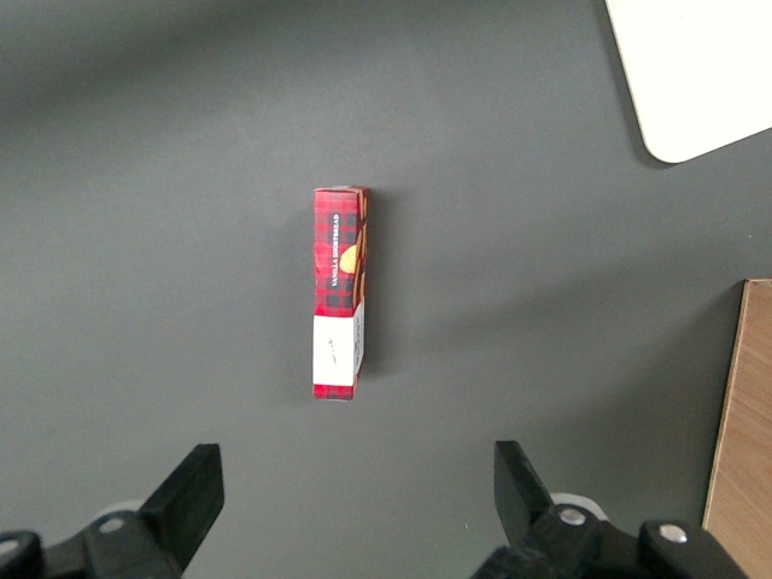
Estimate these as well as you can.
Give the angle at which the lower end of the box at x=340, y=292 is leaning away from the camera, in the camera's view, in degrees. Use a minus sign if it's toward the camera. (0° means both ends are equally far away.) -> 16
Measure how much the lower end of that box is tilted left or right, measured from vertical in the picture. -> left by 1 degree
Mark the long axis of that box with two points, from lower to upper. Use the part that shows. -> x=337, y=399 and x=342, y=185
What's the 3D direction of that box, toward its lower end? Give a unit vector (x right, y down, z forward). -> [-0.05, 0.97, 0.25]
